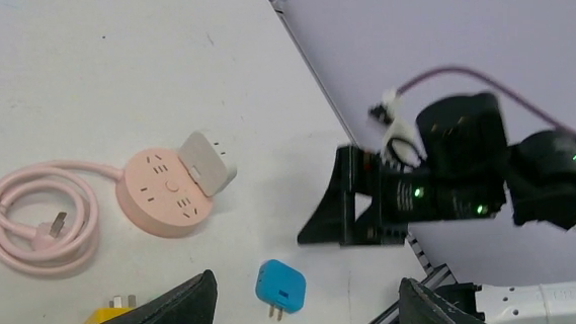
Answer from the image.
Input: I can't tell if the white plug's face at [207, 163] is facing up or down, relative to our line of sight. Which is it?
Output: down
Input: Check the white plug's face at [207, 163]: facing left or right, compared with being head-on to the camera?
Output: left
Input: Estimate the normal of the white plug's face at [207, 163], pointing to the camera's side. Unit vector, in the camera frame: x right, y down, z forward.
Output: (-0.60, 0.25, -0.76)
